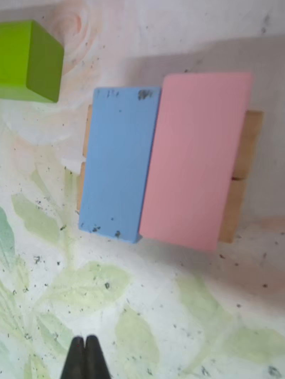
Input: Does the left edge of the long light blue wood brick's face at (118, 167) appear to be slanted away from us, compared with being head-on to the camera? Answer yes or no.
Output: yes
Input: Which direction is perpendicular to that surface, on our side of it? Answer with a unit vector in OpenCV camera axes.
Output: [-0.23, 0.03, -0.97]
